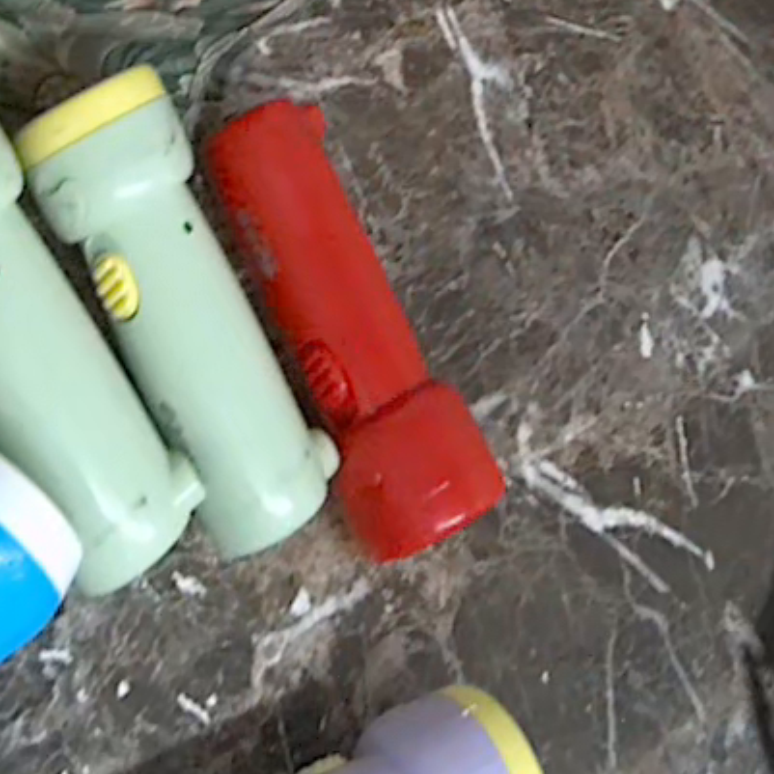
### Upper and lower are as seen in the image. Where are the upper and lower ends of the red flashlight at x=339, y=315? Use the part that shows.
x=247, y=111 and x=440, y=541

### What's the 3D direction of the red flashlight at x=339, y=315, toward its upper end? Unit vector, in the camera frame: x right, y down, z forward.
[-0.43, -0.90, -0.03]

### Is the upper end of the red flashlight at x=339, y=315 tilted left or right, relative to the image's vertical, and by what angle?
24 degrees left

